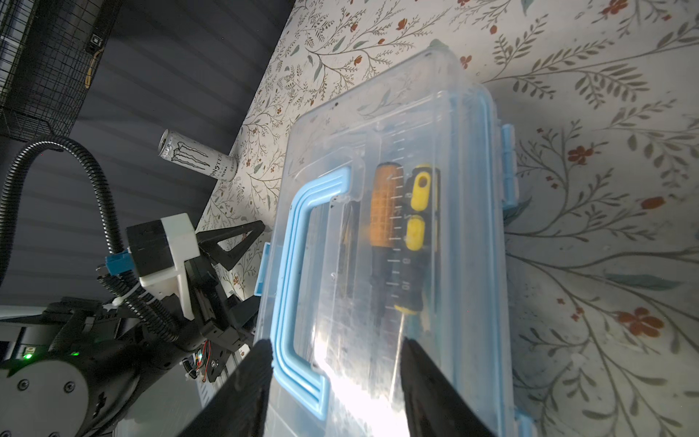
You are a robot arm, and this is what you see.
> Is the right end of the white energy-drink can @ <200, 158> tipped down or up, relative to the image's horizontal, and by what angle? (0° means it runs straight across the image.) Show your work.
Ends: right <235, 173>; left <159, 141>
Result: Down by 23°.
